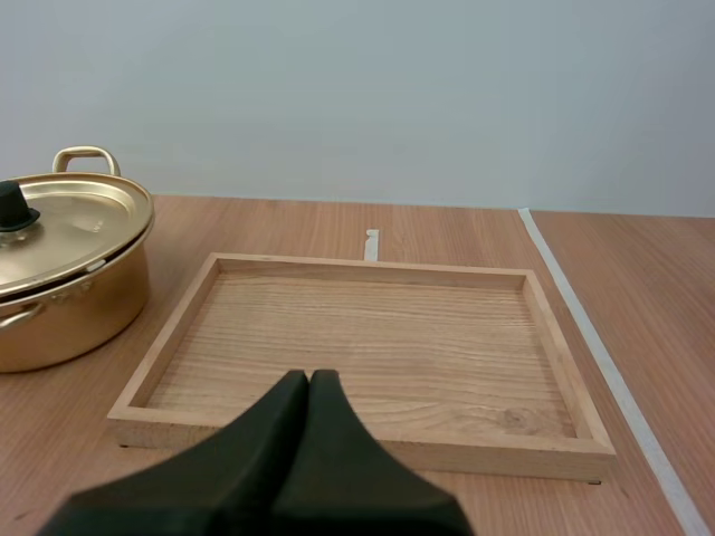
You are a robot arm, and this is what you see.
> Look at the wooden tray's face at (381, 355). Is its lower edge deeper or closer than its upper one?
closer
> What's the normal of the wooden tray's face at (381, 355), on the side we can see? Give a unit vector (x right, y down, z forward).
[0.01, -0.81, -0.58]
